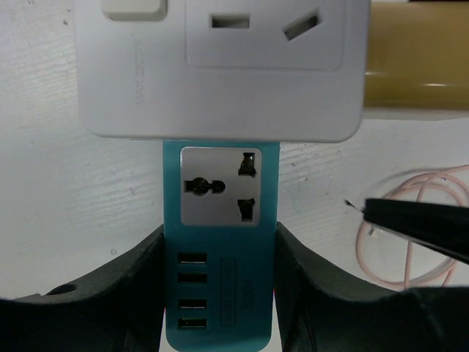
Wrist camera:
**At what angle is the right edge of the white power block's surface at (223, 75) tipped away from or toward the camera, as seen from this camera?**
4° toward

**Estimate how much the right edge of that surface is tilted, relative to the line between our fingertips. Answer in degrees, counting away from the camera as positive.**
-1

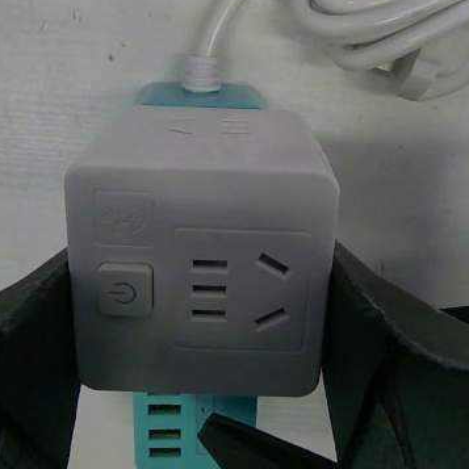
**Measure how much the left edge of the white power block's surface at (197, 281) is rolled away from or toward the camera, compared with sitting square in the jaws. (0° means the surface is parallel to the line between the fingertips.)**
1° toward

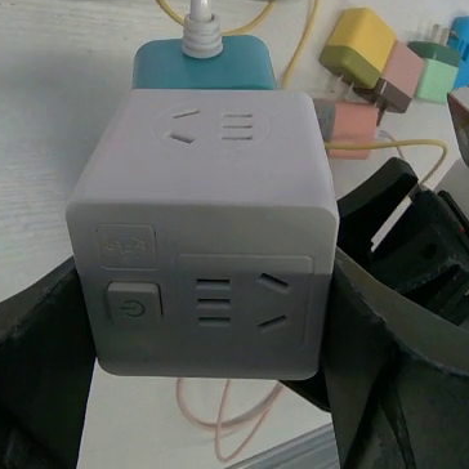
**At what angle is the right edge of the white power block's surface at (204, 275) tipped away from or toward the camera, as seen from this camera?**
4° toward

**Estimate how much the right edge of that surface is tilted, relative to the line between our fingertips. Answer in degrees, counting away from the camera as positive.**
-1

